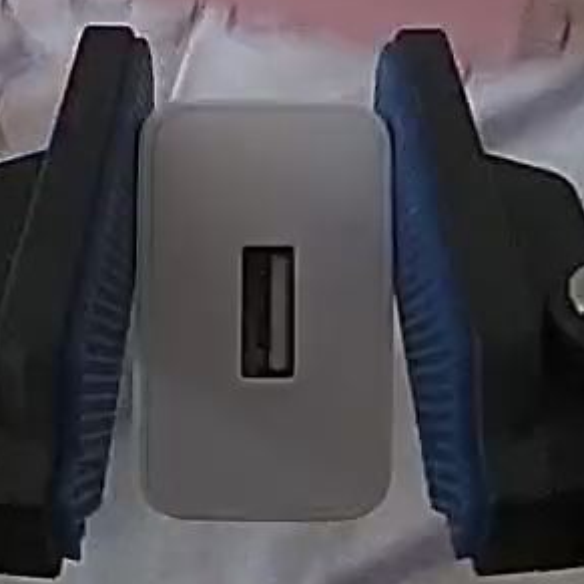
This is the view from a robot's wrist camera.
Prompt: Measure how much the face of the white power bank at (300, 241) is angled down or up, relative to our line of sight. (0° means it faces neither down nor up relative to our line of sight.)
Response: 21° up

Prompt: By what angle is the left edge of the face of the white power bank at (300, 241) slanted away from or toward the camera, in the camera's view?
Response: 3° toward the camera

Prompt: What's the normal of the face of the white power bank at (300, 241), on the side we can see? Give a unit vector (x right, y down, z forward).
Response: (0.04, -0.32, -0.95)

